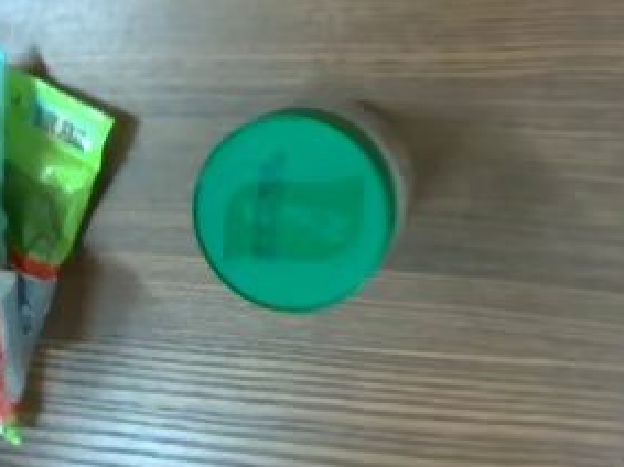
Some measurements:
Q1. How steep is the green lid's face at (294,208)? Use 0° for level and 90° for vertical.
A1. 0°

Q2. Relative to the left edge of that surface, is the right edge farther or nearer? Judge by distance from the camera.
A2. Nearer

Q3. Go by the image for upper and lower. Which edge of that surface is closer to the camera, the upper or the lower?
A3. Upper

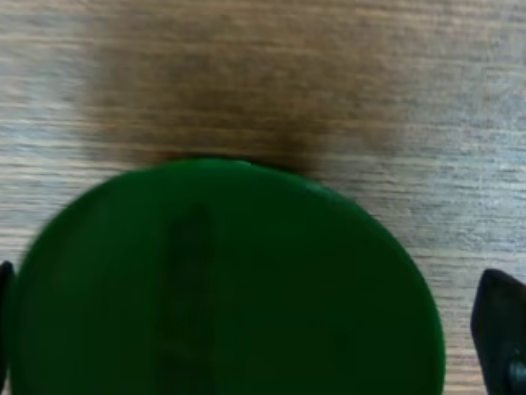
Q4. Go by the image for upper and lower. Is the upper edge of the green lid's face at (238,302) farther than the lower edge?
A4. No

